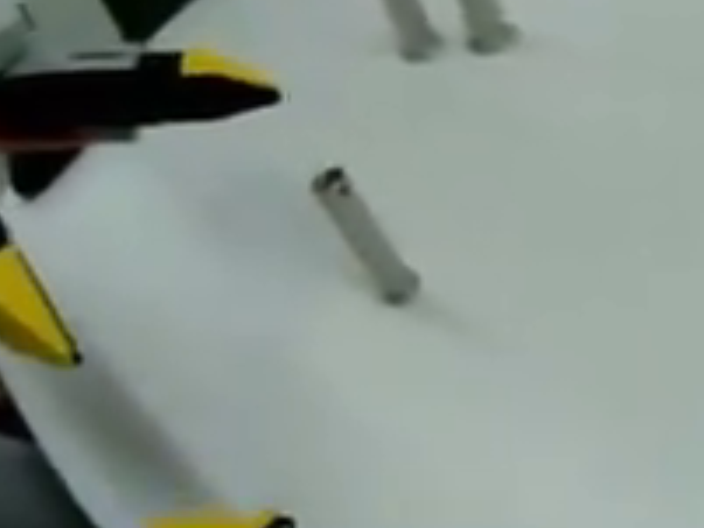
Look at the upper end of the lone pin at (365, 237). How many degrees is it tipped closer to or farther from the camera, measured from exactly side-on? Closer to the camera by 38 deg
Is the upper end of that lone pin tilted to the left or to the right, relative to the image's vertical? To the left
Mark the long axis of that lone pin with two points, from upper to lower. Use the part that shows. (322, 171) and (409, 301)
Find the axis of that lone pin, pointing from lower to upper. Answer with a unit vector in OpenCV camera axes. x=-0.47, y=-0.62, z=-0.63
